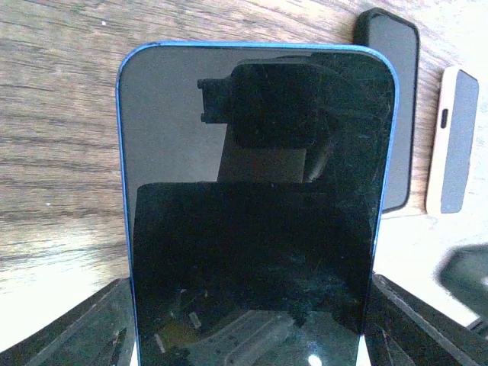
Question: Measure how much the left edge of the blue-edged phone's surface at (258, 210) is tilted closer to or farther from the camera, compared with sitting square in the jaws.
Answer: Farther by 1°.

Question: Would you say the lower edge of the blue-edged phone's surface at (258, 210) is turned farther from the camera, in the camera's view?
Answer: Yes.

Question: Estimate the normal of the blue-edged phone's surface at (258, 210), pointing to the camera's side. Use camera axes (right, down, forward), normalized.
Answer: x=-0.02, y=0.25, z=-0.97

